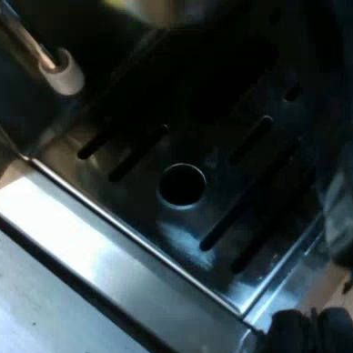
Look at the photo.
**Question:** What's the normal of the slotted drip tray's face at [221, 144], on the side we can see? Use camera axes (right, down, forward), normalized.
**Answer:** x=-0.06, y=-0.44, z=-0.90

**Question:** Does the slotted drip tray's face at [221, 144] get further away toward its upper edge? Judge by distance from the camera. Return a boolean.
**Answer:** True

